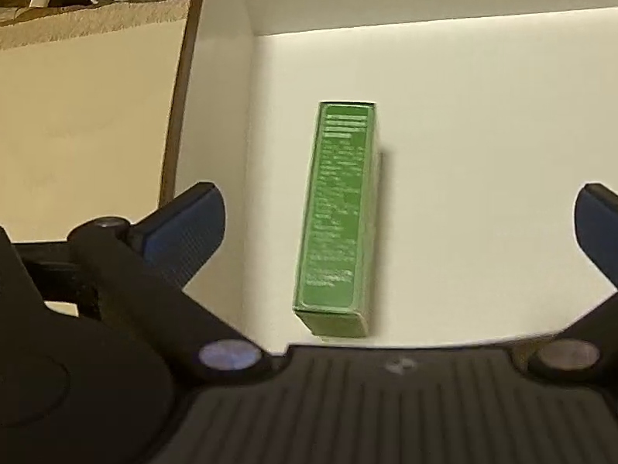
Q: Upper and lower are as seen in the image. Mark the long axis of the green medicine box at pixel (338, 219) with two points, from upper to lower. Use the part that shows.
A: (346, 101) and (332, 337)
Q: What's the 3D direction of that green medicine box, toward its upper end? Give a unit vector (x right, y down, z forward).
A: (0.08, -0.94, 0.33)
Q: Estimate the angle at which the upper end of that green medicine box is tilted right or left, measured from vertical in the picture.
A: 3° right
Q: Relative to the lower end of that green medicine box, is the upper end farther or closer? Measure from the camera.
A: Farther
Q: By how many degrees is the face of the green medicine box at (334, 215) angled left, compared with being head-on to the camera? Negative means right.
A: 3
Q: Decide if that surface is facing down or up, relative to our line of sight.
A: Up
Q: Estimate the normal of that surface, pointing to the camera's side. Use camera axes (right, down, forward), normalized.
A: (-0.09, -0.34, -0.93)
